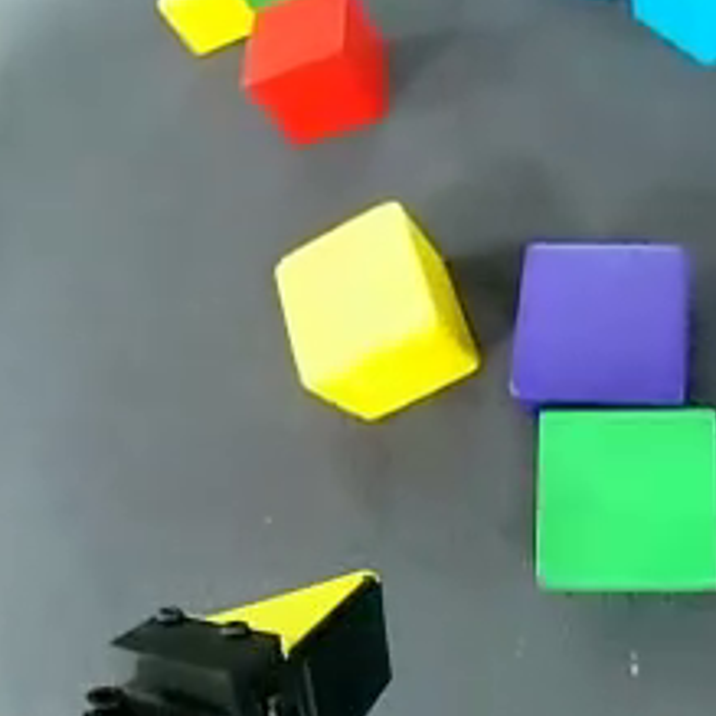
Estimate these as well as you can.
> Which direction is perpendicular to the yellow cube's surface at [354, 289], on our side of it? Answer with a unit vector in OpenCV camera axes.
(-0.43, -0.28, -0.86)
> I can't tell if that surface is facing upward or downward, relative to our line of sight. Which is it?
upward
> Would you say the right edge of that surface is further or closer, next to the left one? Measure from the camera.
closer
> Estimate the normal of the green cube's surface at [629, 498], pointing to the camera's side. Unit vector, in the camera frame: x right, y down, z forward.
(-0.43, -0.27, -0.86)
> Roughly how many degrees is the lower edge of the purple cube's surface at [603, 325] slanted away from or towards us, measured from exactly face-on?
towards us by 19 deg
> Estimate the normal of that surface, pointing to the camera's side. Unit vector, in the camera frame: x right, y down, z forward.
(-0.44, -0.28, -0.86)
